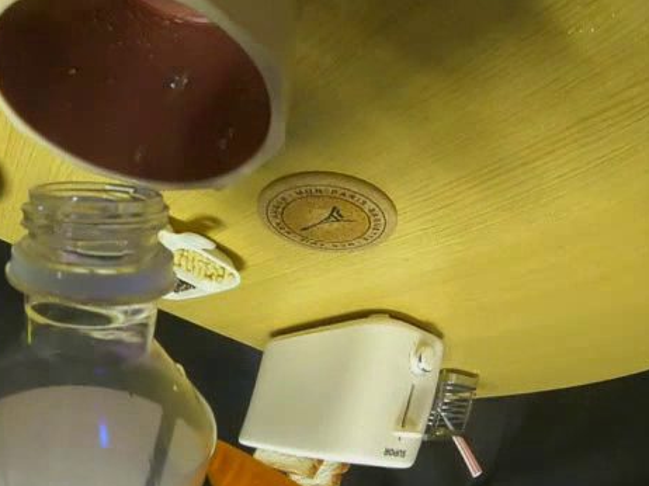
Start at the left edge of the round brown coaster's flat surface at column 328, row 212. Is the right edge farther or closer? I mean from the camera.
closer
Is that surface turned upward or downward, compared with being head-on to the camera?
downward
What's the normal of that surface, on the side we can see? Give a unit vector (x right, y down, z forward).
(-0.12, 0.84, -0.53)
